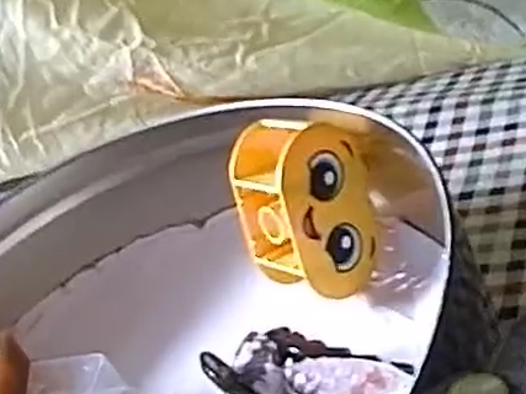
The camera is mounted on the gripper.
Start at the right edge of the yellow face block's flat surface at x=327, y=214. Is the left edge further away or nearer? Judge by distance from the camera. nearer
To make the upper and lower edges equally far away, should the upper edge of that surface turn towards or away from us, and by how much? turn it away from us by 7 degrees
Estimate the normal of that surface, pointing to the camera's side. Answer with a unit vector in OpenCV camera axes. [0.55, 0.09, -0.83]
